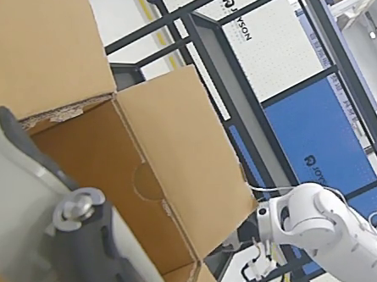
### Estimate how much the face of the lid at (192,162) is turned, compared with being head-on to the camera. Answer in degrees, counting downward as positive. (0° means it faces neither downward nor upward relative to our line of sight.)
-8

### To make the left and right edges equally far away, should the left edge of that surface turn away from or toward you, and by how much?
turn it away from me by 33°

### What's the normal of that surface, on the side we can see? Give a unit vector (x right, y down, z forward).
(0.53, -0.15, -0.83)

